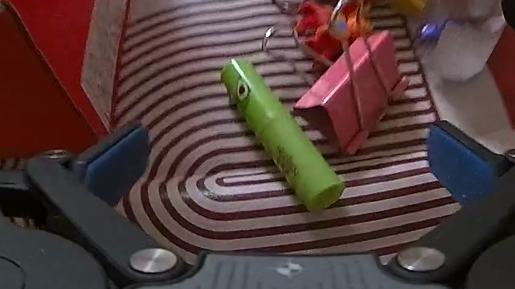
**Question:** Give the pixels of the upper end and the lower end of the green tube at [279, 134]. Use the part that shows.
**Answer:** [228, 61] and [331, 206]

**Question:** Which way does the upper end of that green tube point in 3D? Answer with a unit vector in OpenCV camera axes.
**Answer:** x=-0.46, y=-0.71, z=0.54

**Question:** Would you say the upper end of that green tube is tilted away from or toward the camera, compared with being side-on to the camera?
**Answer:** Away from the camera

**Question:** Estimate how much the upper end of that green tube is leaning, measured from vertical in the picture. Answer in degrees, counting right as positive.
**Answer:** -35

